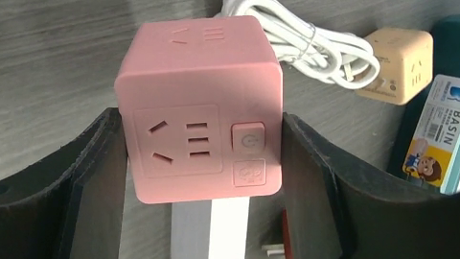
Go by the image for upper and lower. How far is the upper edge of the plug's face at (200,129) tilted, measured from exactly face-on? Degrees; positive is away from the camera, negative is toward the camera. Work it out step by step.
Normal (right, down, forward): x=0.05, y=0.51, z=-0.86
Result: -30
